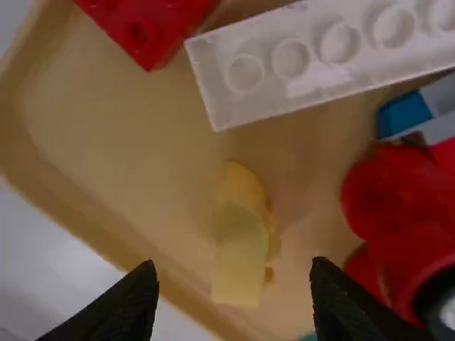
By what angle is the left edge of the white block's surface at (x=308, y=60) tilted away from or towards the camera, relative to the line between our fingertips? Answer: 3 deg away.
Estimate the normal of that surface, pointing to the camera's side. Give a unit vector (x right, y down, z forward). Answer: [-0.08, 0.39, -0.92]
